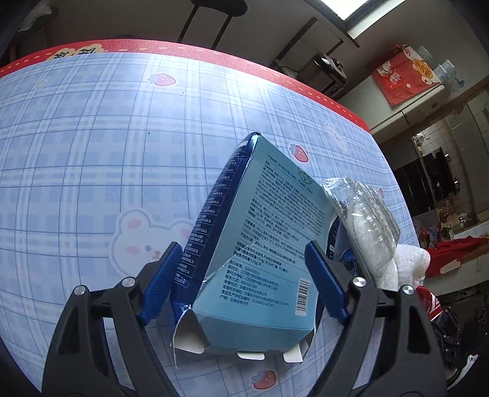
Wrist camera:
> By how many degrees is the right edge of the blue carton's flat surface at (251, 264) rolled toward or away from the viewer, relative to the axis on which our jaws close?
Away from the viewer by 34°
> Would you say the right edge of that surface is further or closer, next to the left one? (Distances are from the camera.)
Further
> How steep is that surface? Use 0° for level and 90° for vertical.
7°
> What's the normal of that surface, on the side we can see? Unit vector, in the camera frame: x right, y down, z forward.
x=0.57, y=-0.26, z=-0.78
